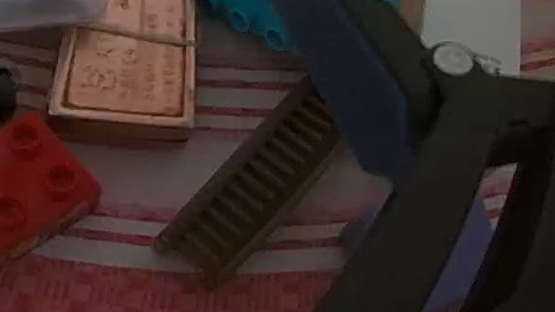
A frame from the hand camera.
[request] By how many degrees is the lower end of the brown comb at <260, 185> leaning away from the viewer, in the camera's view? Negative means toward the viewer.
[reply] -25
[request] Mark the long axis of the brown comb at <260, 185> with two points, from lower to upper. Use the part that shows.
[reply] <183, 268> and <329, 94>
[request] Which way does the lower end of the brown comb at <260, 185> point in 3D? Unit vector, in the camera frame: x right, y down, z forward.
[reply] [-0.53, 0.72, -0.45]
